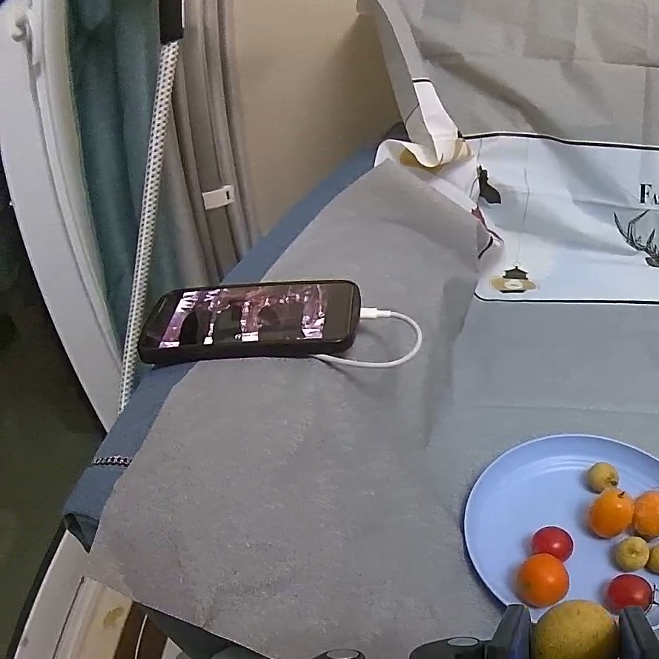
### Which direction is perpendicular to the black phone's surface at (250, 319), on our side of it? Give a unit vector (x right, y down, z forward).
x=-0.04, y=-0.80, z=-0.60

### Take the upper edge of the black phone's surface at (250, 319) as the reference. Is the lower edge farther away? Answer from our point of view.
No

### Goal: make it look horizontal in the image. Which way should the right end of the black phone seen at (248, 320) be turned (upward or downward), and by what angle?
Turn it 5° down

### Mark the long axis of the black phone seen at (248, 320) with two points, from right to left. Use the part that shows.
(360, 314) and (139, 332)

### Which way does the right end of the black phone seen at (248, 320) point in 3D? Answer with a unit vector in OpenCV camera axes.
x=1.00, y=-0.02, z=-0.05

